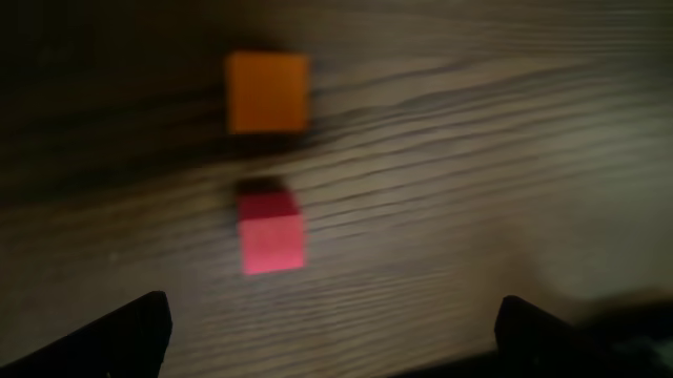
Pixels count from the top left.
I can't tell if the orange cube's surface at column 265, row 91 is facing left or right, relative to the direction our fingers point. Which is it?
right

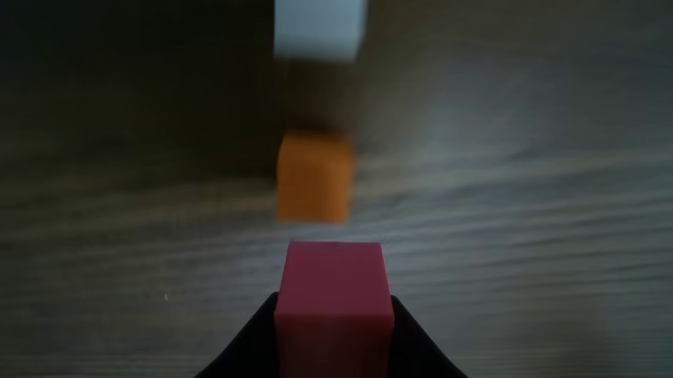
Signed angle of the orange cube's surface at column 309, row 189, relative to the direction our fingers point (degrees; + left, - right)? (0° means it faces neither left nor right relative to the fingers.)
-4

